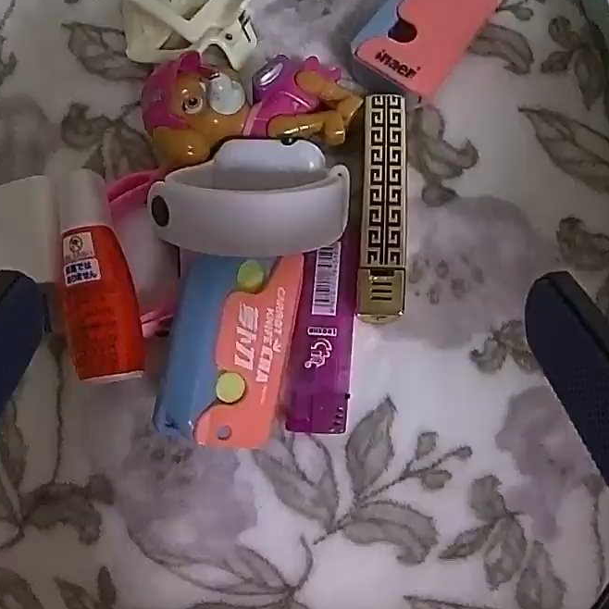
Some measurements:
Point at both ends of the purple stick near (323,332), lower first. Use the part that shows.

(310,434) and (335,229)

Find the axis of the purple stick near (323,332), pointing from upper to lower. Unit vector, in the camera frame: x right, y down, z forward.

(-0.12, 0.99, -0.09)

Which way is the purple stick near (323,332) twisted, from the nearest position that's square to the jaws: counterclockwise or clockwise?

Clockwise

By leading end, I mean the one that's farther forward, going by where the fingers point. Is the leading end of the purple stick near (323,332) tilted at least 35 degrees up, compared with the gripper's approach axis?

Yes

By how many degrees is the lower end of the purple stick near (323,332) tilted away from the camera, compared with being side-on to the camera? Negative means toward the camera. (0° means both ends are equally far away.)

-3

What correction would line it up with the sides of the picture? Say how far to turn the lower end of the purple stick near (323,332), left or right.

Turn it right by 7 degrees

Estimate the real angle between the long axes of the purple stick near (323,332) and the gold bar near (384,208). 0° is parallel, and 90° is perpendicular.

3 degrees

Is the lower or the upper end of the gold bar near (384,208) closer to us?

Lower

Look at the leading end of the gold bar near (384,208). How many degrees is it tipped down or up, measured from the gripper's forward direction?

Up by 51 degrees

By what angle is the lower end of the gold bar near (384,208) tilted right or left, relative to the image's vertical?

Left by 1 degree

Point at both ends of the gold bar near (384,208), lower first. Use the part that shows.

(380,322) and (384,93)

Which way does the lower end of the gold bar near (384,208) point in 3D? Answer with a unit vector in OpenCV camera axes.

(-0.06, 0.99, -0.09)

